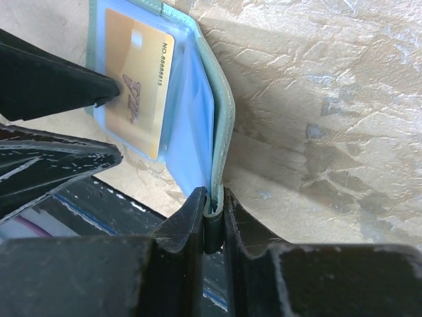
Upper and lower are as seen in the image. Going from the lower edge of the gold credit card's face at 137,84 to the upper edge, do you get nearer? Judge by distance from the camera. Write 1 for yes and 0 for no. 1
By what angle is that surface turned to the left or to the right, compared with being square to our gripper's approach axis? 33 degrees to the left
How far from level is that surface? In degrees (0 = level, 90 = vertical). 3 degrees
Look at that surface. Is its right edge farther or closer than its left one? closer
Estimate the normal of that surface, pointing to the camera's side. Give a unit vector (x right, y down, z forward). x=-0.54, y=0.39, z=-0.75
